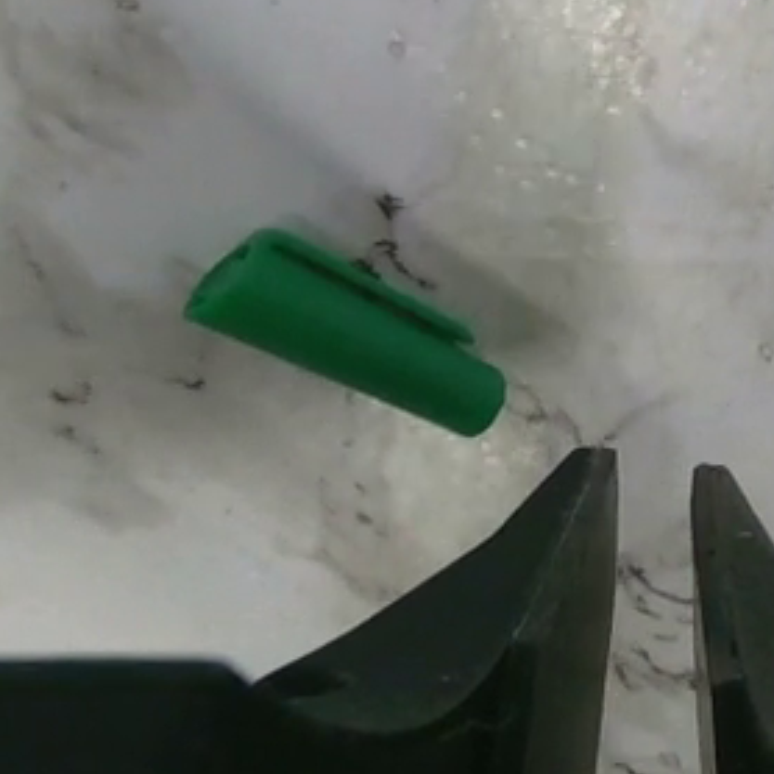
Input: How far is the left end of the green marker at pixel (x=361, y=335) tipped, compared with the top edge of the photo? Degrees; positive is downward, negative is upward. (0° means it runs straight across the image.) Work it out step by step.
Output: Ends: left (x=210, y=261); right (x=502, y=404)
Result: -26
